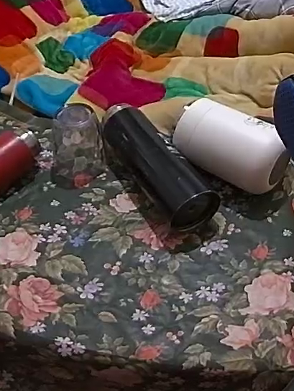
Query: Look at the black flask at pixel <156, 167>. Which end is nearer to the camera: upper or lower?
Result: the lower end
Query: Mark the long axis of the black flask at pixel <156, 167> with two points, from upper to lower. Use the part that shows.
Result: <108, 110> and <205, 223>
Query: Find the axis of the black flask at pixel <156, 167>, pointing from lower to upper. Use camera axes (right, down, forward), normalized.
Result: [-0.48, -0.64, 0.61]
